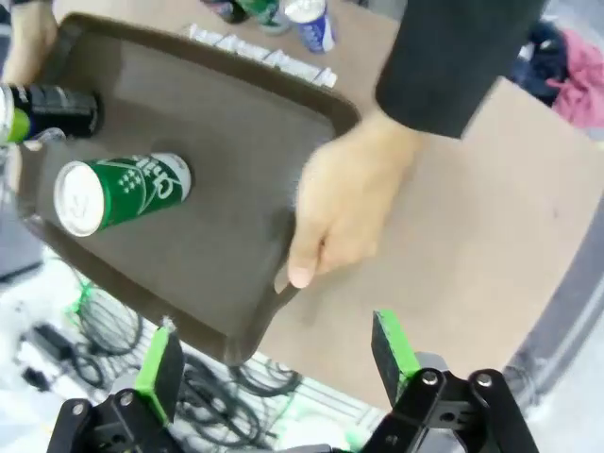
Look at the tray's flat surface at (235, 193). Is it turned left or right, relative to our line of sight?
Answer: left
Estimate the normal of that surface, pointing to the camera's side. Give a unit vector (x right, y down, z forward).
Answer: x=-0.12, y=0.20, z=-0.97
